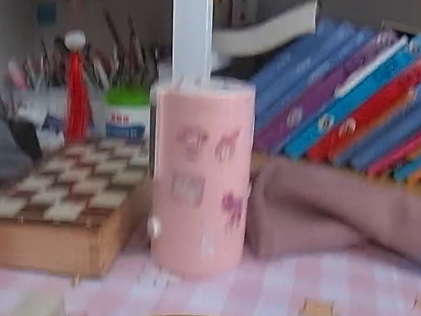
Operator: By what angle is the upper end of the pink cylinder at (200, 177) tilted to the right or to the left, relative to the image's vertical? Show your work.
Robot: Ends: upper (204, 78); lower (196, 277)
Result: 2 degrees right.
